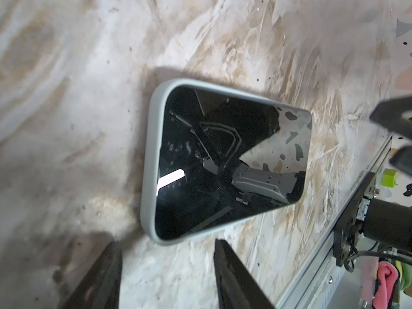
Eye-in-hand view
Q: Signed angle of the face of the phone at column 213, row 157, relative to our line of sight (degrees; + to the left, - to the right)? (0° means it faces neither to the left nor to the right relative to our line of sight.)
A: -48
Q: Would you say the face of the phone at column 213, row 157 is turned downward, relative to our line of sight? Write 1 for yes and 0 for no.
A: 1
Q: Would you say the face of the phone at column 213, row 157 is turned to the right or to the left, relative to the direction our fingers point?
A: To the right.
